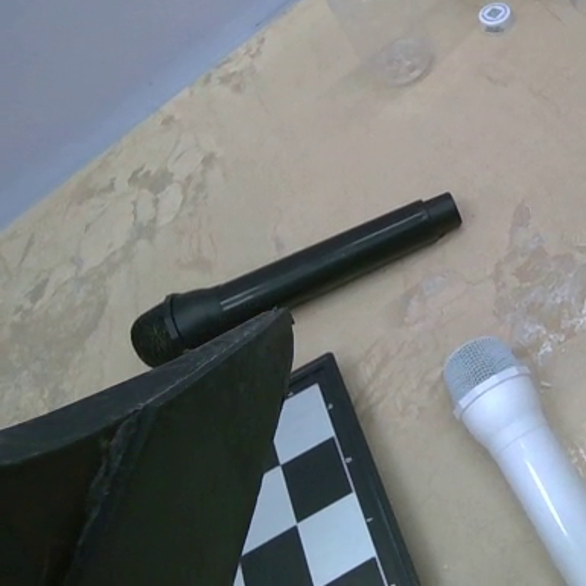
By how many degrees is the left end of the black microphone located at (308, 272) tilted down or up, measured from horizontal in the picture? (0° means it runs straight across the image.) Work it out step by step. Ends: left (132, 344); right (457, 210)
Result: 22° down.
